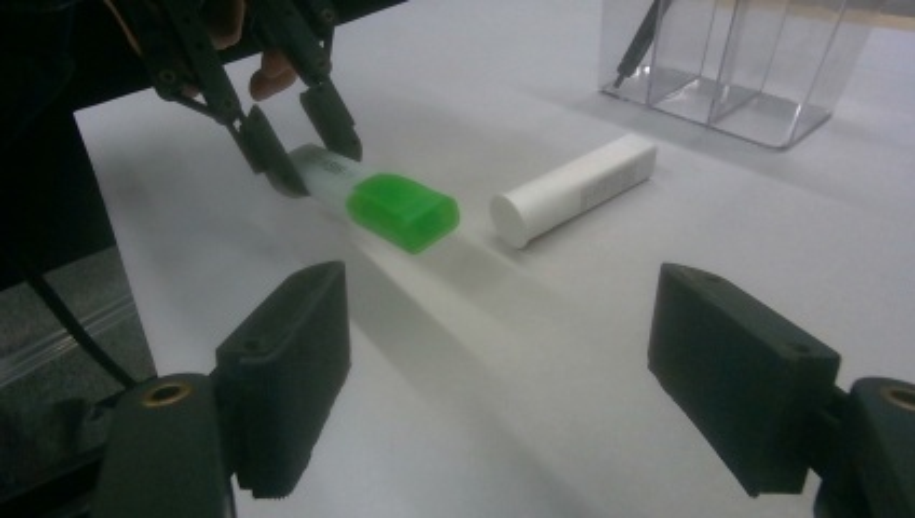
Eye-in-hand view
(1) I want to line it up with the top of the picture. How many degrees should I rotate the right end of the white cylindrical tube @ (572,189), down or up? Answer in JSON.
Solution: {"turn": "down", "degrees": 26}
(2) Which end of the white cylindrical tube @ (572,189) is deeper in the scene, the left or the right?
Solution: right
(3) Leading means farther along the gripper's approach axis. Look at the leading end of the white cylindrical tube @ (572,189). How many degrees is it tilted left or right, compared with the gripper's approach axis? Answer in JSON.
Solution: {"direction": "right", "degrees": 60}
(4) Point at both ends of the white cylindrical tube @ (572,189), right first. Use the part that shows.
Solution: (656,149) and (494,226)
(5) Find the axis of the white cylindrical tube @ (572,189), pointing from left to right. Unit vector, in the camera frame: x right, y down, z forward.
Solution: [0.83, -0.41, 0.38]
